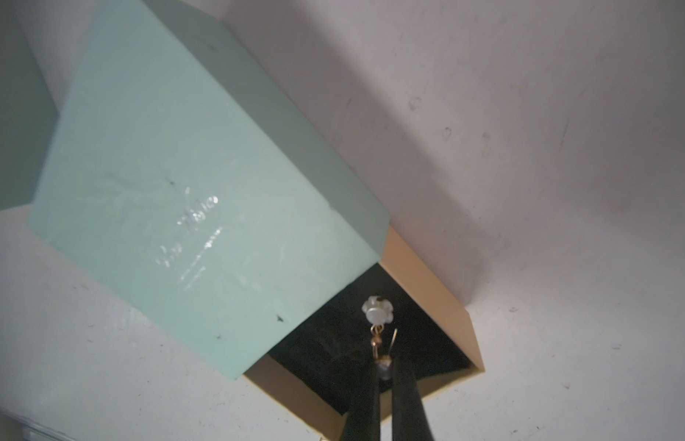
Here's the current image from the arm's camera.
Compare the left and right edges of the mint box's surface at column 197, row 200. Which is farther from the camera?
Left
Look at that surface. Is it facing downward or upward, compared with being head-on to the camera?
Down
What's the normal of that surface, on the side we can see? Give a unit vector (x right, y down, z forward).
x=-0.22, y=0.34, z=-0.91
